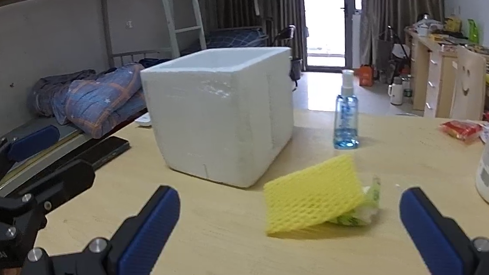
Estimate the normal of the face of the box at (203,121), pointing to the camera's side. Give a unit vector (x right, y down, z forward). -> x=-0.47, y=0.44, z=-0.76
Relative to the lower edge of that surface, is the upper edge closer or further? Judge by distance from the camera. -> closer
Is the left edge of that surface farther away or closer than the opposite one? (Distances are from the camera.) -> farther away
